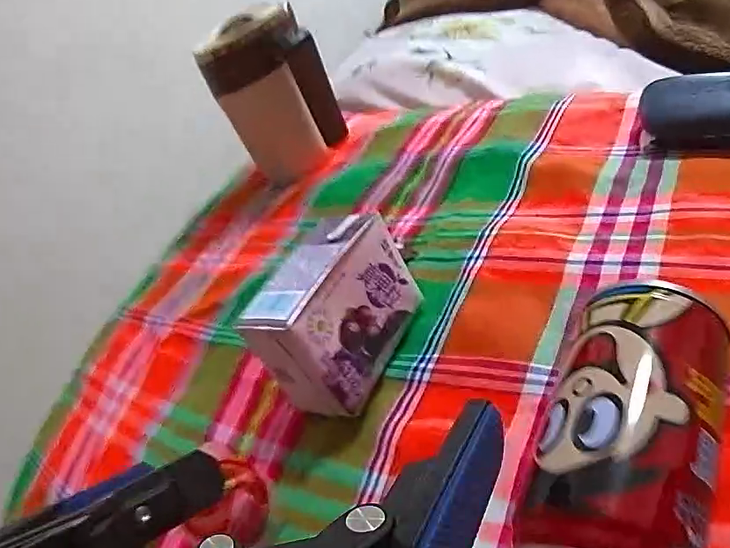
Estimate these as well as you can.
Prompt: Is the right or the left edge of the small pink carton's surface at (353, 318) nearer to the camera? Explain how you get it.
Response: Normal (right, down, forward): x=0.74, y=-0.04, z=-0.67
Result: The left edge.

